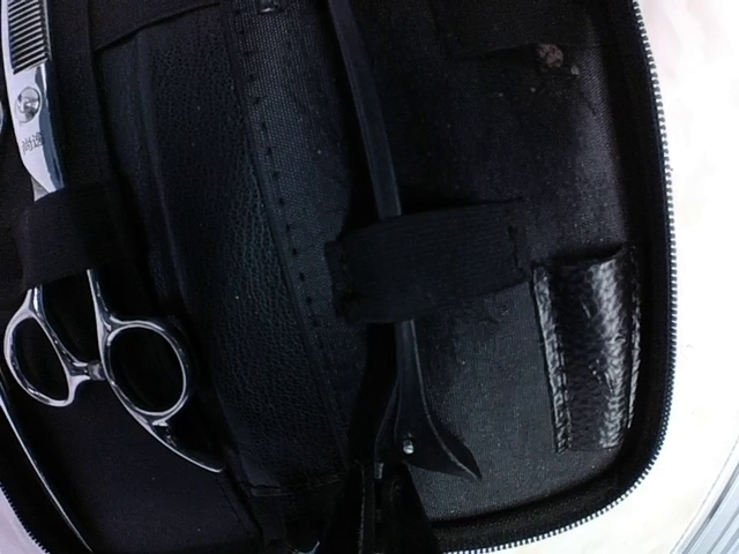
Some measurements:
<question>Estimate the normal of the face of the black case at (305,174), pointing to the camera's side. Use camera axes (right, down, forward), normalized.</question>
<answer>[0.06, 0.20, -0.98]</answer>
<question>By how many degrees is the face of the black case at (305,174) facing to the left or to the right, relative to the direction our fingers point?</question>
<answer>4 degrees right</answer>
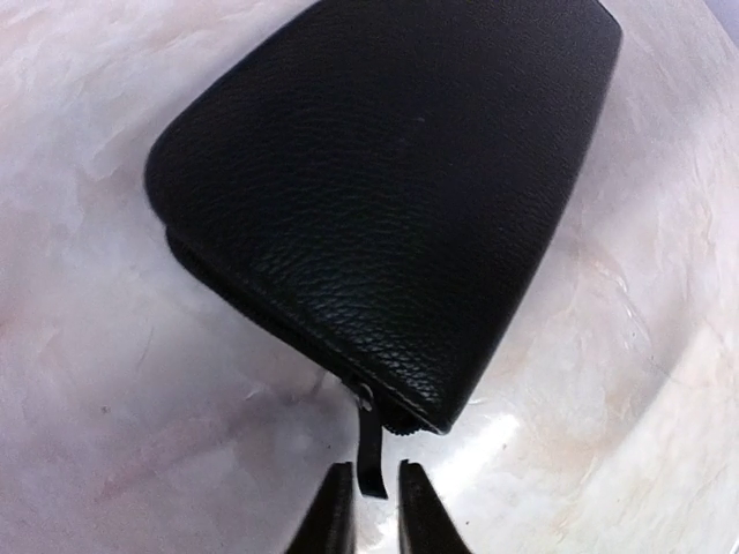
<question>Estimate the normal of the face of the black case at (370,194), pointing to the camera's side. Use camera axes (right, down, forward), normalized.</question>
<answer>[0.29, -0.17, -0.94]</answer>
